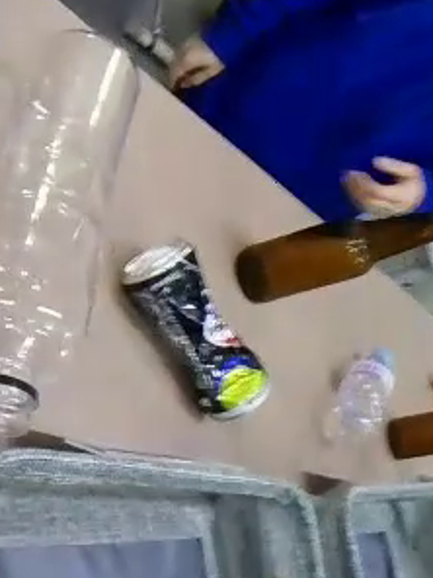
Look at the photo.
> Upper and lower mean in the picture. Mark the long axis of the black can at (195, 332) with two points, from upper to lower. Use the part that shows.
(144, 250) and (248, 413)
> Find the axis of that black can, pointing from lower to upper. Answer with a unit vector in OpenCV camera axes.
(-0.48, -0.79, -0.38)
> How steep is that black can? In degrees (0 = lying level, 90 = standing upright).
1°
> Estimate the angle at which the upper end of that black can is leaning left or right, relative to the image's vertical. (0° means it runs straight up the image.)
33° left
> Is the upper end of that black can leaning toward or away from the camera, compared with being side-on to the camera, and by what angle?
25° toward
